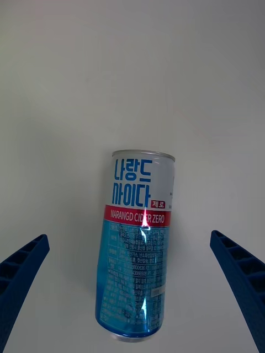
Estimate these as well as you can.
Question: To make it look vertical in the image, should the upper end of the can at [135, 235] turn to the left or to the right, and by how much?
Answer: Turn it to the left by 4 degrees

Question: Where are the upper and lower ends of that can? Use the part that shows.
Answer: [141, 150] and [129, 340]

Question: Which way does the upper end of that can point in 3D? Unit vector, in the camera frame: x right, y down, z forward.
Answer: x=0.06, y=-0.99, z=0.08

